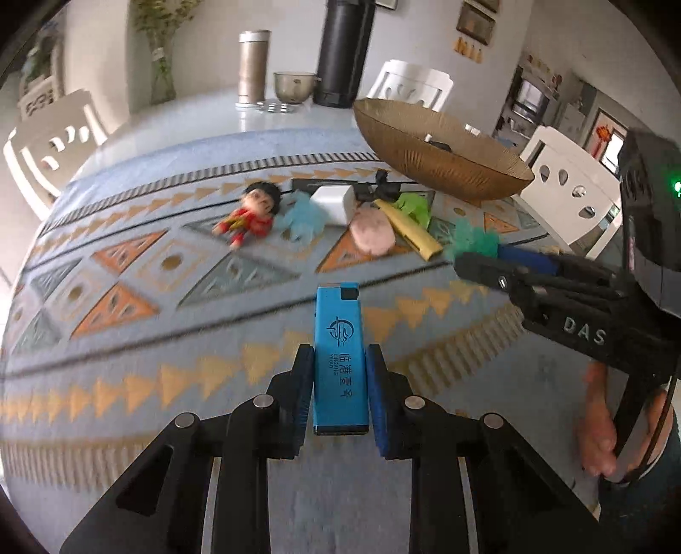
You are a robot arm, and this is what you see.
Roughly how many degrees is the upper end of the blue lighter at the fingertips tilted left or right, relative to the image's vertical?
Left by 1 deg

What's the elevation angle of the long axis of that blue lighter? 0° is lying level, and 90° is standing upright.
2 deg

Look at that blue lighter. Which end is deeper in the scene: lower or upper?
Upper

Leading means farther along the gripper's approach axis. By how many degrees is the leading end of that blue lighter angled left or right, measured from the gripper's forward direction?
Left by 1 deg

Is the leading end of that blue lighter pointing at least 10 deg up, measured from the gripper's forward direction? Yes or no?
Yes

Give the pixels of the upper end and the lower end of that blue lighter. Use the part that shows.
column 338, row 282 and column 342, row 435

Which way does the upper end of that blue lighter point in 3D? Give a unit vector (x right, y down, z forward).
(-0.02, -0.74, 0.67)

